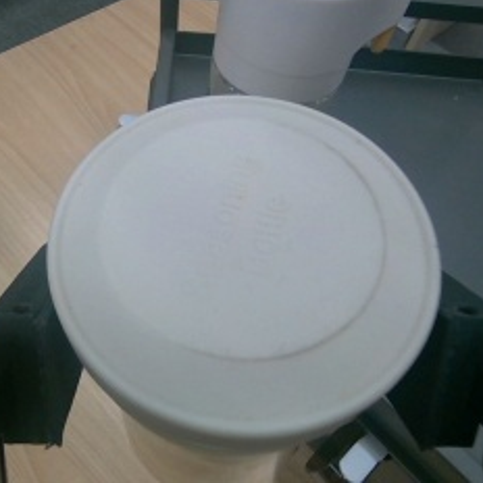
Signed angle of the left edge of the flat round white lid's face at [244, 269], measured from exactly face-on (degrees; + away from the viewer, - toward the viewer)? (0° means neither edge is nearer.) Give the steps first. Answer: Normal (right, down, forward): [0.12, -0.50, -0.86]
Result: -8
